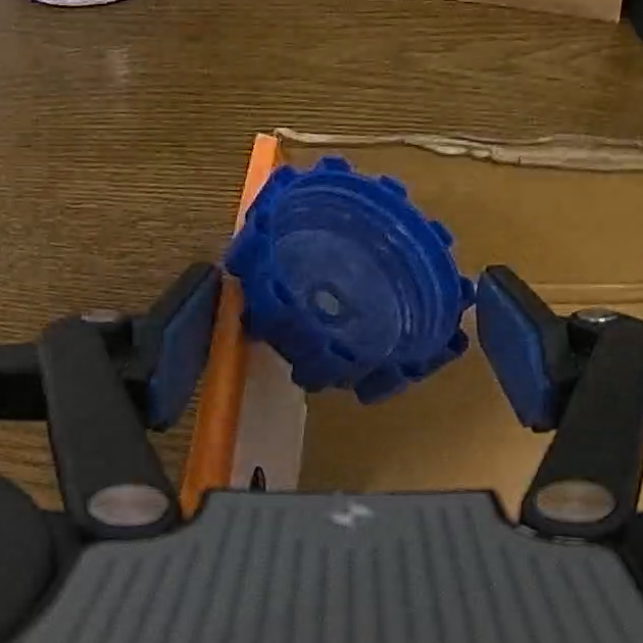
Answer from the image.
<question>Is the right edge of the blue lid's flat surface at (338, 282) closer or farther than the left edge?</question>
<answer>closer</answer>
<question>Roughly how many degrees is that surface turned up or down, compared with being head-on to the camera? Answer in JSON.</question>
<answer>{"direction": "down", "degrees": 7}</answer>
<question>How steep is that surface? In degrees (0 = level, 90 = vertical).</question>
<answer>45 degrees</answer>
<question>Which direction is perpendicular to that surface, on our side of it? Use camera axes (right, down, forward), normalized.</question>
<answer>(-0.28, 0.16, -0.94)</answer>
